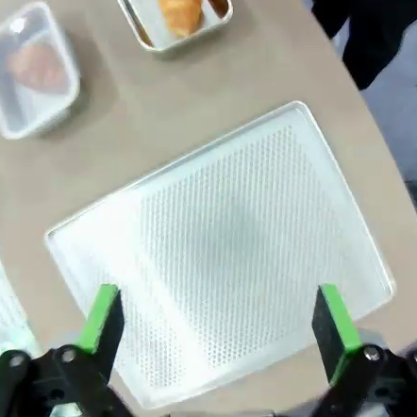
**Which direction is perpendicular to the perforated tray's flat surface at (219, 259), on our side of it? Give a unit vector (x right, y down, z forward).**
(-0.08, 0.03, -1.00)

